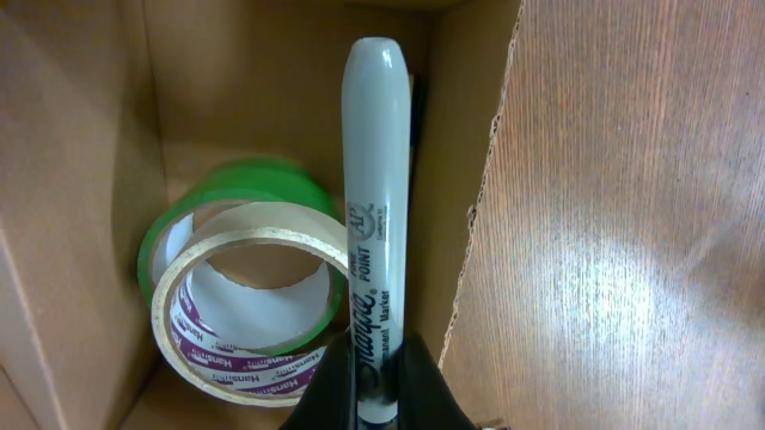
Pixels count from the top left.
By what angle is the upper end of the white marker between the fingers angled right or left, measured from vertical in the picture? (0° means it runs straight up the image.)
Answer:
1° right
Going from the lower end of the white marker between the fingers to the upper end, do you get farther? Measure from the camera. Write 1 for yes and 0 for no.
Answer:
0
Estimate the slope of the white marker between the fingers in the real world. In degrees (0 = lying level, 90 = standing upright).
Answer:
0°
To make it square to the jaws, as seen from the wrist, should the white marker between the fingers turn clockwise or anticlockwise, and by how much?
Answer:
turn it 1° anticlockwise
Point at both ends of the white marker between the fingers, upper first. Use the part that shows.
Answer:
(379,38) and (372,428)
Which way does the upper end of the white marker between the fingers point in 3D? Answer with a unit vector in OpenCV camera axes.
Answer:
x=0.02, y=-0.91, z=-0.41
